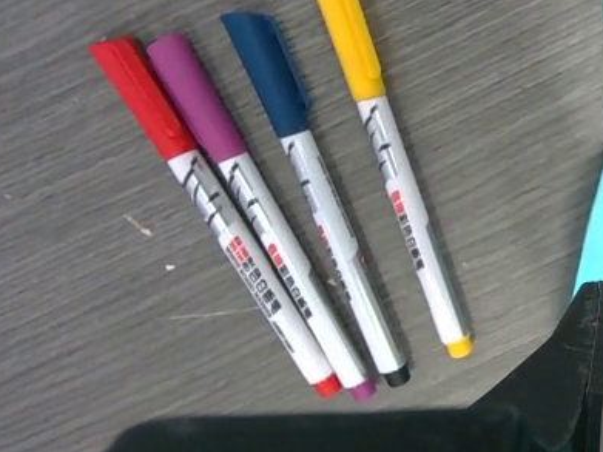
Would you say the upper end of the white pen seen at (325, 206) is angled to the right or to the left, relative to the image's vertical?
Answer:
left
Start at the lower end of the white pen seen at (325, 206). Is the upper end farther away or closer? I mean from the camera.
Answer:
closer
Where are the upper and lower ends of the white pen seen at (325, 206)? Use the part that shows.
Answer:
(247, 9) and (398, 386)
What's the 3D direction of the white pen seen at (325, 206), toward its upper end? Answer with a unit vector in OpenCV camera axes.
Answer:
x=-0.35, y=-0.92, z=-0.16
